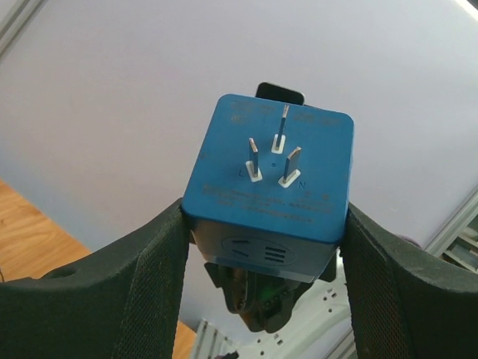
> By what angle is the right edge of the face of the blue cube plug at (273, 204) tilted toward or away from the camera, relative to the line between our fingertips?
0 deg
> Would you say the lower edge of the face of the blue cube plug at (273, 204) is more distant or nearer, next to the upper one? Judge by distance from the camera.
Nearer
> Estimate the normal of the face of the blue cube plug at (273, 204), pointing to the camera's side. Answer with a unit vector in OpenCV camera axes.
(-0.07, -0.42, -0.91)
